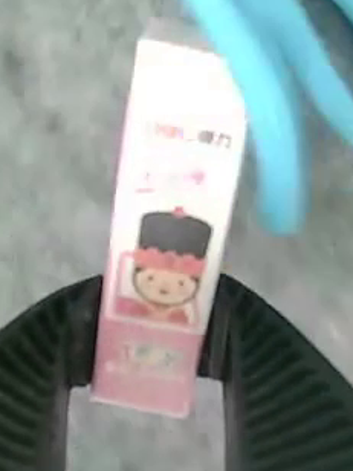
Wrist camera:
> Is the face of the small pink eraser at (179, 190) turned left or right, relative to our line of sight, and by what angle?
Left by 5 deg.
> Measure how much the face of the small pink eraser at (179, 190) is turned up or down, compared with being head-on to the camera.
Down by 25 deg.
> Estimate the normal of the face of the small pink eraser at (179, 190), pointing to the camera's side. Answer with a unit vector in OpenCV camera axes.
x=-0.08, y=0.48, z=-0.87
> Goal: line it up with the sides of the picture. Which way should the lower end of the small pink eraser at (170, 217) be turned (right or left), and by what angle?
Turn it right by 9 deg.
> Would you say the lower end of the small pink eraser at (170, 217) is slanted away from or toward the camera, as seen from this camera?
Away from the camera.
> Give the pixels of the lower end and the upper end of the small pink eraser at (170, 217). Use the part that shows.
(139, 411) and (201, 29)
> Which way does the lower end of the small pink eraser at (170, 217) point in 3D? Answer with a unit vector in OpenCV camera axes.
x=-0.14, y=0.87, z=0.48
